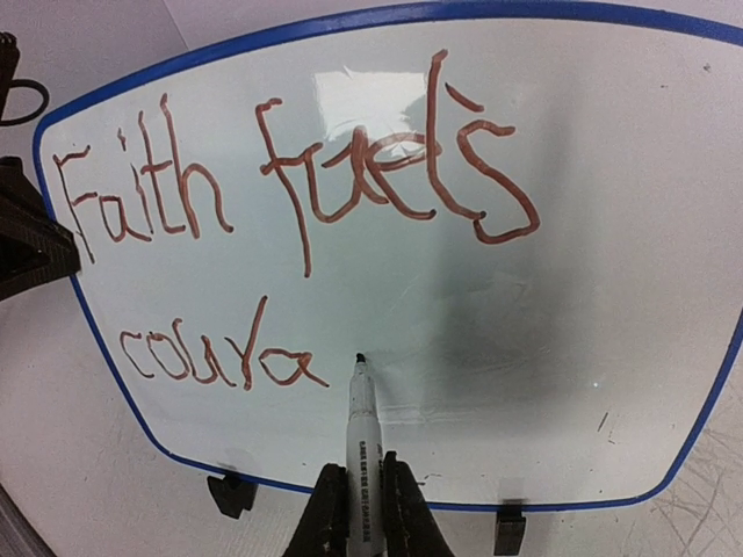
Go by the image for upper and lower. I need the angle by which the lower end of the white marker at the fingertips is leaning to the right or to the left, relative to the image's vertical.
1° right
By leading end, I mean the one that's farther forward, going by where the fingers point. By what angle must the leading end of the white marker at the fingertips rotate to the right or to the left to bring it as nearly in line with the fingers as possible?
turn it 1° right
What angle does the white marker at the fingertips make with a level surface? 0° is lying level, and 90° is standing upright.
35°
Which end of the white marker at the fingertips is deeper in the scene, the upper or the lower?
upper
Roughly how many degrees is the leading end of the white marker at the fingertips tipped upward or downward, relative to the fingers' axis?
5° down
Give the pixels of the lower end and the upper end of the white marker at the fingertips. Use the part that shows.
<367, 556> and <361, 354>
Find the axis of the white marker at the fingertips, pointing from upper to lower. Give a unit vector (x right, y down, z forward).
(0.04, 0.37, -0.93)
